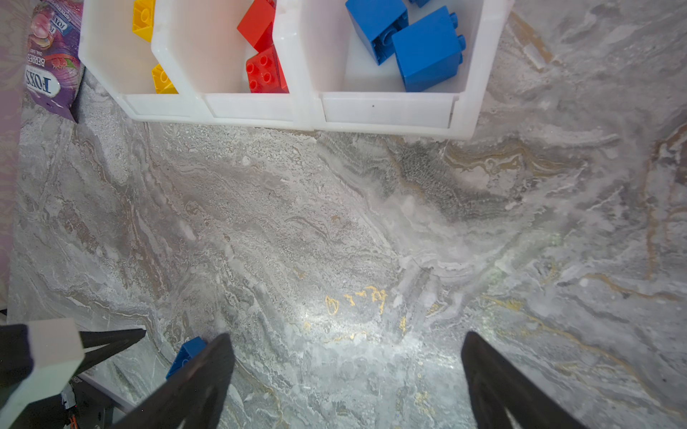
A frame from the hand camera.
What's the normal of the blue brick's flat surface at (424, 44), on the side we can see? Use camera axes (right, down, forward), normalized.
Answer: (-0.33, 0.02, -0.94)
